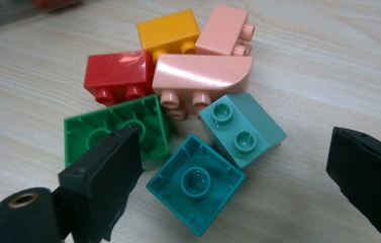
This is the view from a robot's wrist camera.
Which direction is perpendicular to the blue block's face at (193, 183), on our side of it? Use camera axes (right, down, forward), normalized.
(-0.17, -0.39, -0.90)
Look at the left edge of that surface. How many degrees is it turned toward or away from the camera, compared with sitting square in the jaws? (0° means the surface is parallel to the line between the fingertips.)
5 degrees away
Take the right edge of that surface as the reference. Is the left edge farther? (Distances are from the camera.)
Yes
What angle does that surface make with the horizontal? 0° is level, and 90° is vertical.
3 degrees
